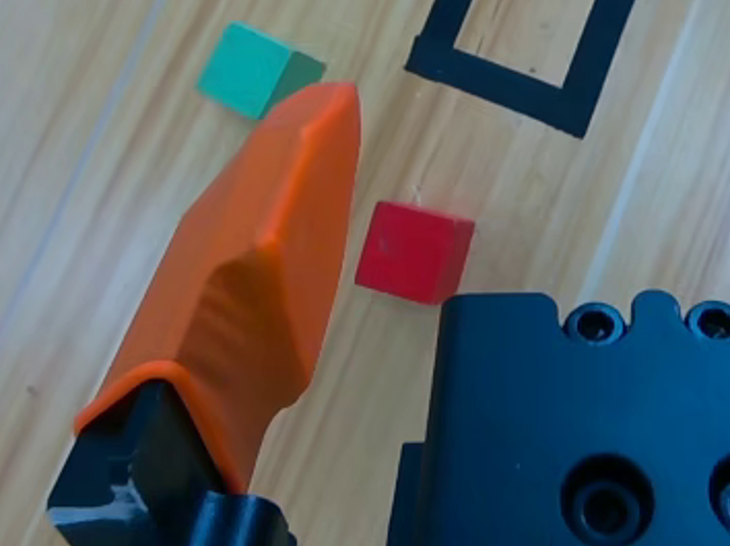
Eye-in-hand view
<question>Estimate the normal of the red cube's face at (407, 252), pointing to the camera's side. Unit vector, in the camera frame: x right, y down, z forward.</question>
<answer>(-0.34, 0.01, -0.94)</answer>
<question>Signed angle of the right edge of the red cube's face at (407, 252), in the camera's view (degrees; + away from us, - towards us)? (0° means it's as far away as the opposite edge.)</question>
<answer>-17</answer>
